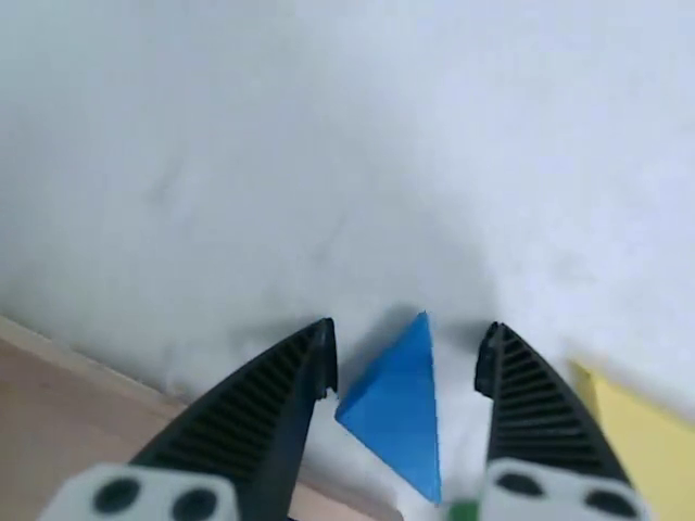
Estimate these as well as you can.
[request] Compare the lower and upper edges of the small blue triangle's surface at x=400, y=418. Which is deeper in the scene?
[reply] Lower.
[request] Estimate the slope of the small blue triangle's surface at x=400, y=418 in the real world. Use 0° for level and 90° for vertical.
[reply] 5°.
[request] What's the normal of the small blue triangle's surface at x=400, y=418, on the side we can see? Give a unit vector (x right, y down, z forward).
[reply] (0.06, 0.13, -0.99)
